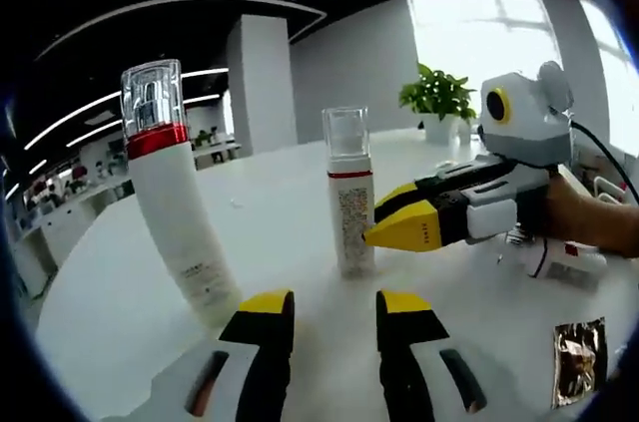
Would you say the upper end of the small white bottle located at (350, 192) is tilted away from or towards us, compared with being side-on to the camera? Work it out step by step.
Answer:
Ends: upper (344, 107); lower (354, 277)
Axis, lower to upper (right, down, forward): (-0.10, -0.92, -0.39)
Result: Towards us.
